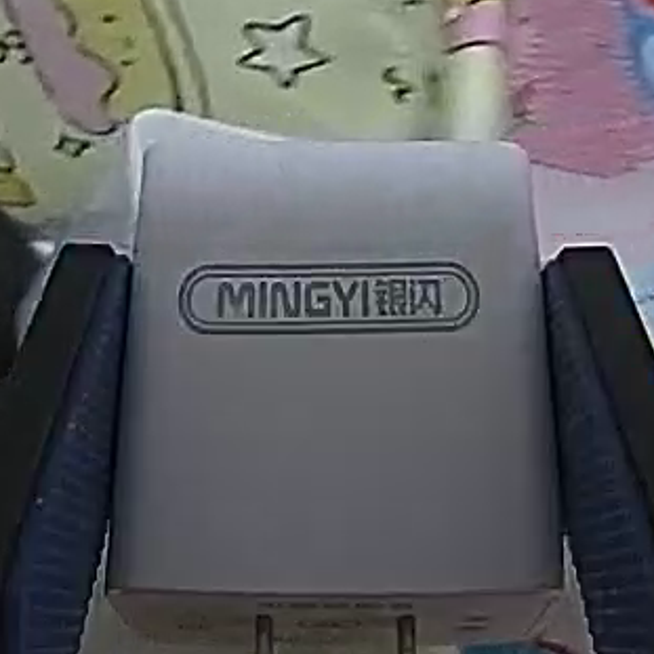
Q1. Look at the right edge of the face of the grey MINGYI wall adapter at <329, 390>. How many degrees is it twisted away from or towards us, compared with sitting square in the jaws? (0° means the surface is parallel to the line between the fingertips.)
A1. 0 degrees

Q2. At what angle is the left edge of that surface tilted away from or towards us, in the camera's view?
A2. 0 degrees

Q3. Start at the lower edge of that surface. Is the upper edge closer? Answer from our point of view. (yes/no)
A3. No

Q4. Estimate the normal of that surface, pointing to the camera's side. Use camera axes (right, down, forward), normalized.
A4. (0.00, -0.37, -0.93)

